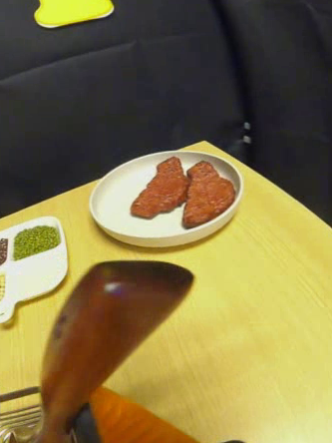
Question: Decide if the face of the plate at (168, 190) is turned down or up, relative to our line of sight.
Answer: Up

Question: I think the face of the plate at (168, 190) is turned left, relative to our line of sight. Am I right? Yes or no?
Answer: Yes

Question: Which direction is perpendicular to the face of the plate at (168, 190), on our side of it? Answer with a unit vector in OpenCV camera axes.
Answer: [-0.26, -0.68, -0.69]

